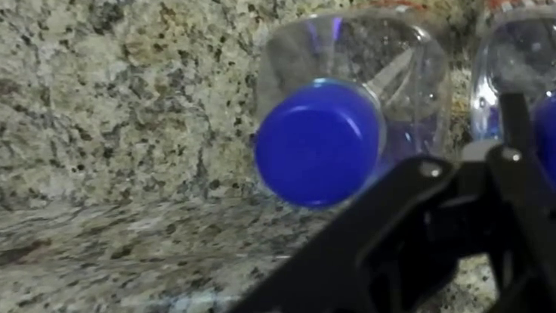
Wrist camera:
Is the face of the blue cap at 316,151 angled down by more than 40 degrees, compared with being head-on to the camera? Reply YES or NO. NO
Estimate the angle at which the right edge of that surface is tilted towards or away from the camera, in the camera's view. towards the camera by 15 degrees
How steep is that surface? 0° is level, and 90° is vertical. 1 degree
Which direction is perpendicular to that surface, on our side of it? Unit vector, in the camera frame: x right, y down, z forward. (-0.30, 0.33, -0.89)
